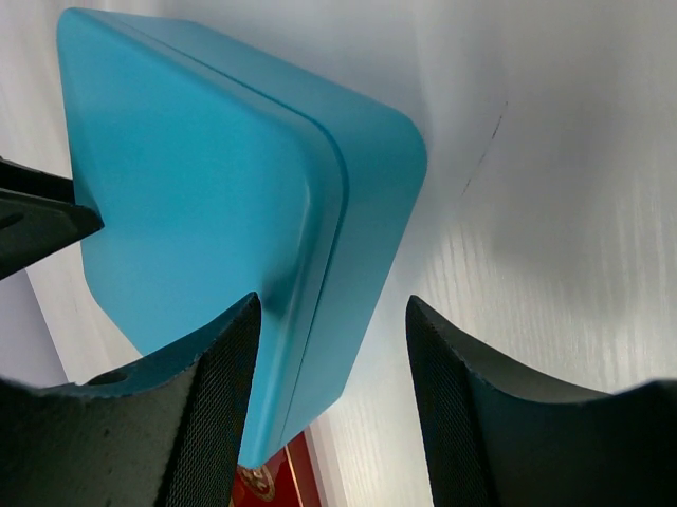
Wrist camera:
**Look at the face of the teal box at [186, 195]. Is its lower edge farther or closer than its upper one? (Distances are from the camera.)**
farther

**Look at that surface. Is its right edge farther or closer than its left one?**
closer

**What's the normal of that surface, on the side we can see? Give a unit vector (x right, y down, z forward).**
x=-0.63, y=0.28, z=-0.72

